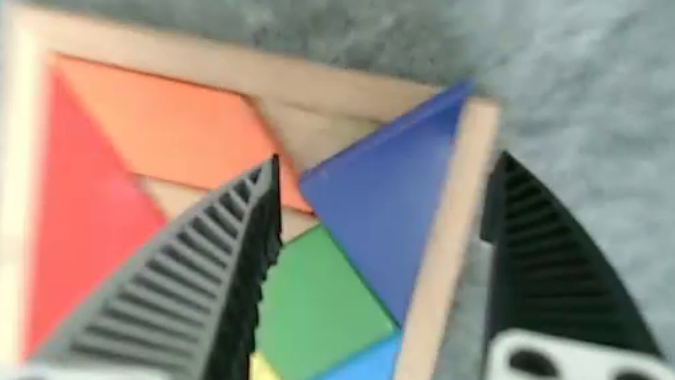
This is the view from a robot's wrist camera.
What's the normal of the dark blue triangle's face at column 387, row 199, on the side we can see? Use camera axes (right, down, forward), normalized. (-0.04, 0.41, -0.91)
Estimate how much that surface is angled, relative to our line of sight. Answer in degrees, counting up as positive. -25
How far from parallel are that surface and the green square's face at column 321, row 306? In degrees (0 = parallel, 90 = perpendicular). 3 degrees
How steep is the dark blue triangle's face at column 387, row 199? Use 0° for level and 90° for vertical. 3 degrees
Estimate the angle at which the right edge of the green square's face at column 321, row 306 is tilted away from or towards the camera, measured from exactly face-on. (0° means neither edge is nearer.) 8 degrees towards the camera
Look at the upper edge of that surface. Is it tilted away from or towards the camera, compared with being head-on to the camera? towards the camera
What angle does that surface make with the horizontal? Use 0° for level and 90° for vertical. 0 degrees
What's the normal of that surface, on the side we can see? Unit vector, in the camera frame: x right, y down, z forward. (-0.09, 0.41, -0.91)
